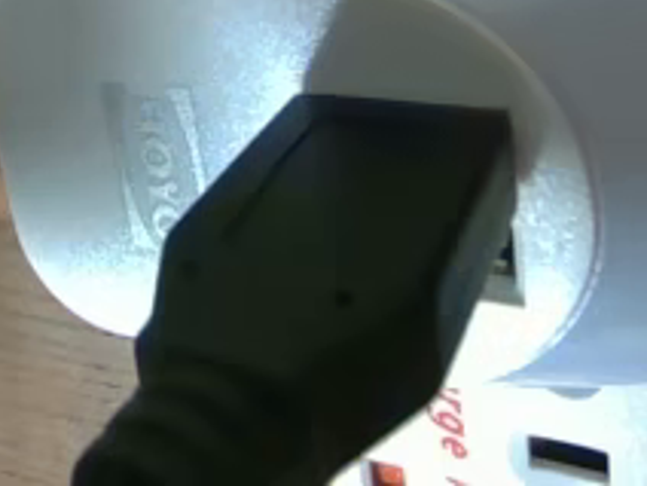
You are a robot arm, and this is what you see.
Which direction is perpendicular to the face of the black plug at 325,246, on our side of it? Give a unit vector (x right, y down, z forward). [0.00, -0.81, -0.59]
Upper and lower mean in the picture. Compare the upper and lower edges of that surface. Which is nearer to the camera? the lower edge
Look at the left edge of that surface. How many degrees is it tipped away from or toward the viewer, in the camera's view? 0 degrees
